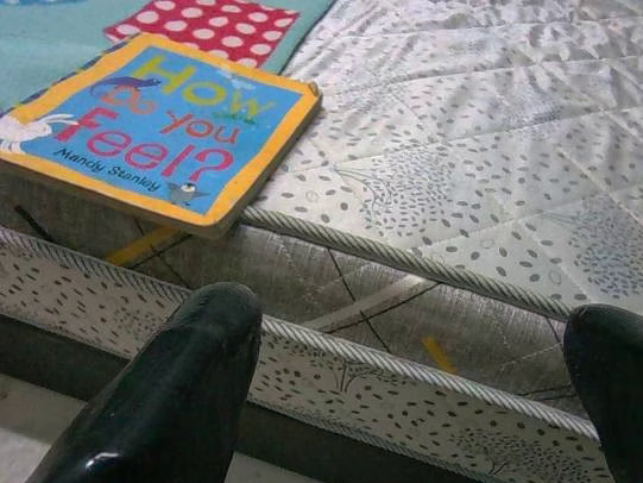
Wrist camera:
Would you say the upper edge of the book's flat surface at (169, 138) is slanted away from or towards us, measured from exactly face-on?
Away from us.
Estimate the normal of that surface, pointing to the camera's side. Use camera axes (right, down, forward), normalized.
x=0.10, y=-0.70, z=-0.71
